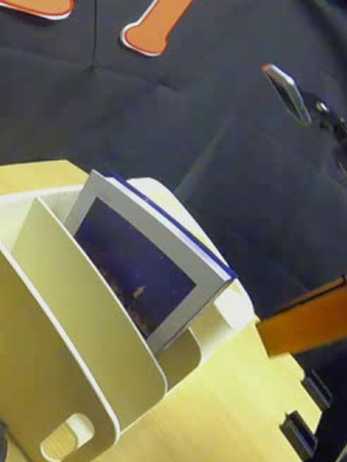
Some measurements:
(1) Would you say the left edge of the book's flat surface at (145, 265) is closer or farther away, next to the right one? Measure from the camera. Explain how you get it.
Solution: Normal (right, down, forward): [-0.48, 0.05, -0.88]
Result: Farther away.
